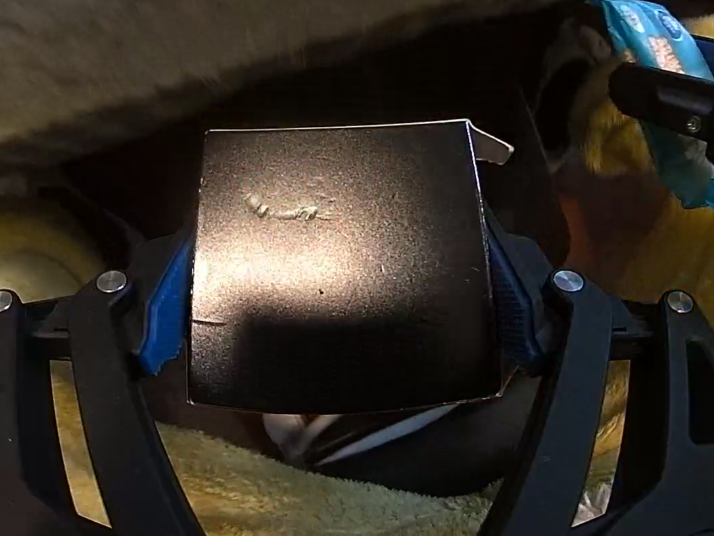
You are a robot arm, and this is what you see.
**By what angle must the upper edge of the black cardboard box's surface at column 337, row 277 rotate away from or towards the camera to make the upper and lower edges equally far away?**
Turn it 9° towards the camera.

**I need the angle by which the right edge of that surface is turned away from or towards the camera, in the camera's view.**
2° towards the camera.

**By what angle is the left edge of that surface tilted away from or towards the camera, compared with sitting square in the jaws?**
2° away from the camera.

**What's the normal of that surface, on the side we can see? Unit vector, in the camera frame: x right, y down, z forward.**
[0.01, -0.17, -0.99]

